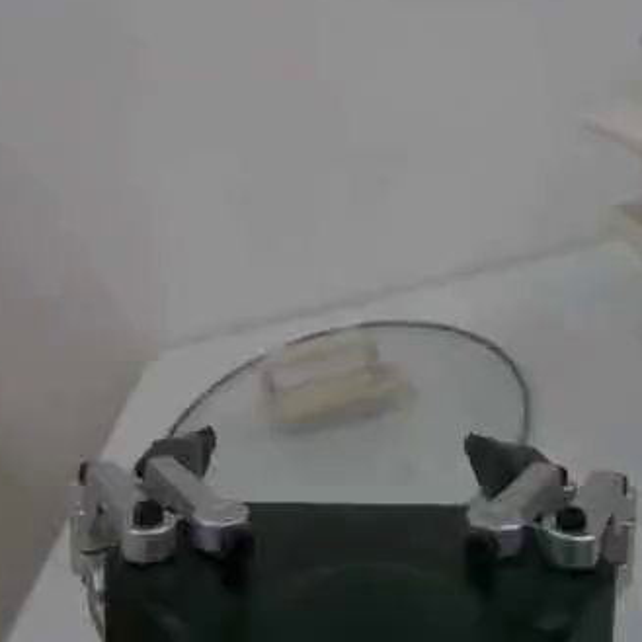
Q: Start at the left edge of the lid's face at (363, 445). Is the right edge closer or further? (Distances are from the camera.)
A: Closer
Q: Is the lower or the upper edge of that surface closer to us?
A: Lower
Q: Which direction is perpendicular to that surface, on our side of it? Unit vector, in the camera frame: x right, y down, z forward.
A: x=-0.28, y=-0.85, z=-0.45
